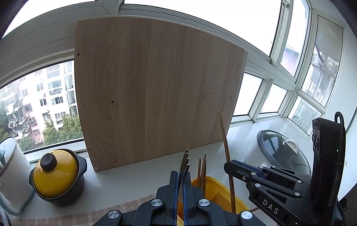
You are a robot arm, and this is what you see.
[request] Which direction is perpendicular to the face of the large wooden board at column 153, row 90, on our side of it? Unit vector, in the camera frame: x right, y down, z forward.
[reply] [0.49, 0.38, -0.78]
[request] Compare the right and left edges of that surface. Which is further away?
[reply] Right.
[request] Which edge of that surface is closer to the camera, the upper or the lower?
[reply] Upper.
